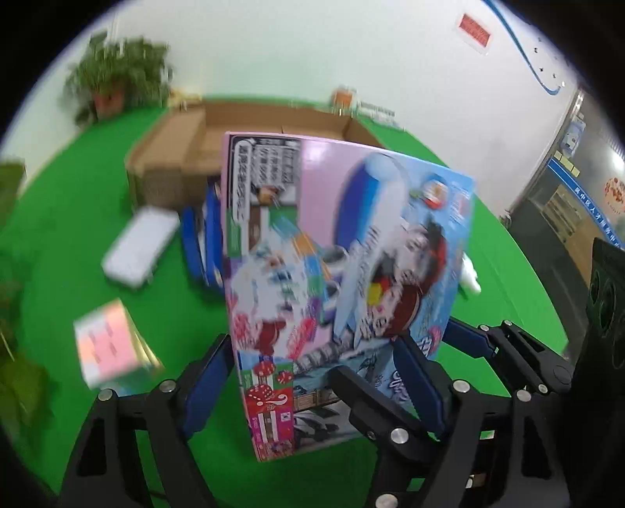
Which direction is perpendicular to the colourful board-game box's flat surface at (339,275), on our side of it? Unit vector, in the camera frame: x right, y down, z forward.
x=0.30, y=0.25, z=-0.92
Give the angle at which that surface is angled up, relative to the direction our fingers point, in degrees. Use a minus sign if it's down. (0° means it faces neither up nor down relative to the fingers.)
-3
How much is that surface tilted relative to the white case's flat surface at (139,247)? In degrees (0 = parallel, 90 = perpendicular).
54°
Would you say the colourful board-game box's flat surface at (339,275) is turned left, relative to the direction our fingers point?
no
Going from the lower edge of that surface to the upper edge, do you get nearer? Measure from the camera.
yes
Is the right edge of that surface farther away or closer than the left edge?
farther away
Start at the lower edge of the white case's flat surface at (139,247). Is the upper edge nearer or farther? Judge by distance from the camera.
farther
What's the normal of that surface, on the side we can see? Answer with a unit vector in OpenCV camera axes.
x=0.26, y=-0.64, z=-0.73
